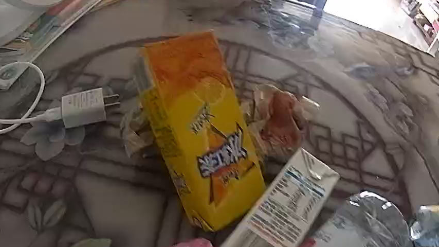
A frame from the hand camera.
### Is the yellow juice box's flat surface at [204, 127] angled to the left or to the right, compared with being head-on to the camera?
Right.

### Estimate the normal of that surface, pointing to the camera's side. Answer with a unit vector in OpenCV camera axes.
(0.51, -0.12, -0.85)

